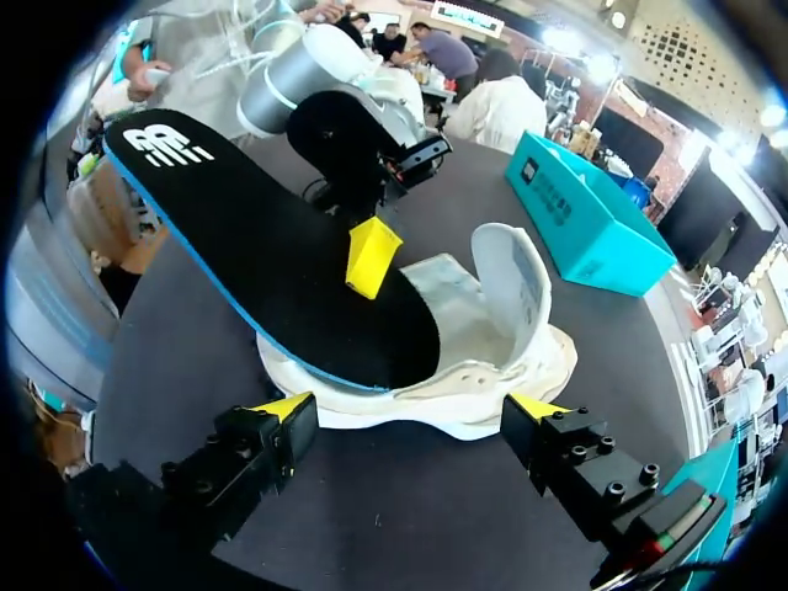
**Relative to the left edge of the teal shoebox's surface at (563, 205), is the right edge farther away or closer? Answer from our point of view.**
Closer

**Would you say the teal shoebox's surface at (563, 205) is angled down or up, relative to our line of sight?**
Up

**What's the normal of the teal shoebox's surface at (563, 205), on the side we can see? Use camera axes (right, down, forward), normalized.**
[-0.98, -0.11, -0.14]

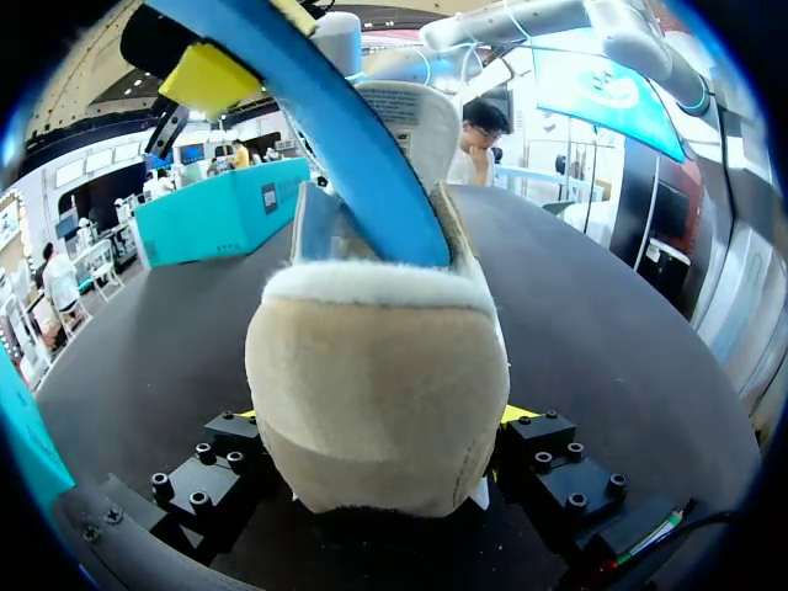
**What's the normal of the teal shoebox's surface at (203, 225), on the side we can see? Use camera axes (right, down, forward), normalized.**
[-0.01, 0.55, -0.84]

